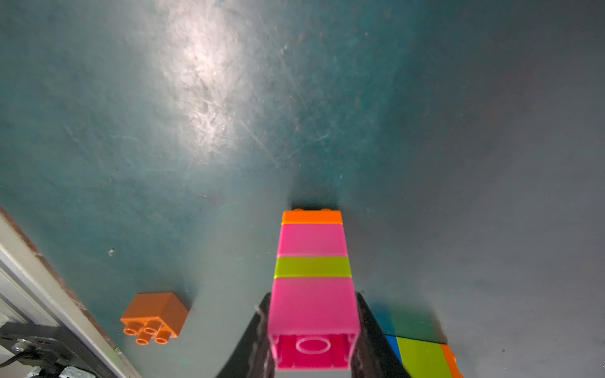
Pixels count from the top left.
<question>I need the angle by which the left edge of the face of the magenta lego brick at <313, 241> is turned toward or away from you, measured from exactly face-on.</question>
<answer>toward me by 4 deg</answer>
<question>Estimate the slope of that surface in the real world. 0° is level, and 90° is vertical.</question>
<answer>87 deg</answer>
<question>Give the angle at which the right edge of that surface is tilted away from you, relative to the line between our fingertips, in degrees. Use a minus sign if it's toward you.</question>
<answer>2</answer>
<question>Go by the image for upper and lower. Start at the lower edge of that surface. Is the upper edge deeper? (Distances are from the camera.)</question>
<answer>yes</answer>
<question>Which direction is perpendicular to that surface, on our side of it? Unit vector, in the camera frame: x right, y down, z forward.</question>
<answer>x=0.02, y=-0.85, z=-0.53</answer>
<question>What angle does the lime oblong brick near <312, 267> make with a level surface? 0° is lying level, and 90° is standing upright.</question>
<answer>3 deg</answer>
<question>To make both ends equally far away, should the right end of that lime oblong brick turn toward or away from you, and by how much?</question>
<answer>turn it toward me by 3 deg</answer>
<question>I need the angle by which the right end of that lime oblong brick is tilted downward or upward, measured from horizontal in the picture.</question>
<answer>0 deg</answer>
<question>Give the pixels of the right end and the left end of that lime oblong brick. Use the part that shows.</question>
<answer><350, 267> and <274, 267></answer>
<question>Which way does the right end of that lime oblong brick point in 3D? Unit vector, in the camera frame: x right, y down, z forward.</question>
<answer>x=1.00, y=0.00, z=0.01</answer>
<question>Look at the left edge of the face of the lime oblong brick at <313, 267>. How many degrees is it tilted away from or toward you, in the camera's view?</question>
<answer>toward me by 3 deg</answer>
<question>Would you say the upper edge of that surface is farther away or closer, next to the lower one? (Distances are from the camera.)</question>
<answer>farther away</answer>
